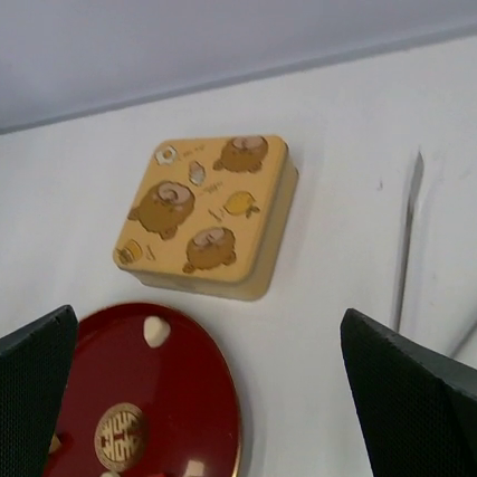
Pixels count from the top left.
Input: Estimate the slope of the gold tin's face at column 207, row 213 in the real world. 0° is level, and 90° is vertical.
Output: 1 degree
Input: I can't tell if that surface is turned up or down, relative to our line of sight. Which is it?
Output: Up
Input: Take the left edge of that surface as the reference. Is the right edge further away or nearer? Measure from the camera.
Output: Nearer
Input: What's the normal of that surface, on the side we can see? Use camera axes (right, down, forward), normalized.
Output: (-0.38, -0.46, -0.80)
